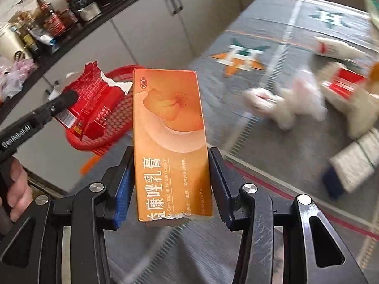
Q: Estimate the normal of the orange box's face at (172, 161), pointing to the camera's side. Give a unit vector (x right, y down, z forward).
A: (0.31, -0.28, -0.91)
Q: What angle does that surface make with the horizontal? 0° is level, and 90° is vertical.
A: 36 degrees
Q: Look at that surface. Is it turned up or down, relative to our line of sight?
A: up
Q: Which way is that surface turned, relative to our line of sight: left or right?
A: right
